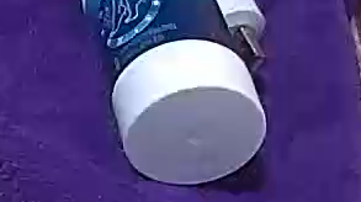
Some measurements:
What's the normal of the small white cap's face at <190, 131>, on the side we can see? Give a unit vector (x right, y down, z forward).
[0.23, 0.69, -0.69]
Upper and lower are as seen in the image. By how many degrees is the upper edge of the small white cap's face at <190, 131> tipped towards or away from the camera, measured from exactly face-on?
47° towards.
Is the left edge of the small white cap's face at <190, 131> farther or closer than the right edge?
Closer.
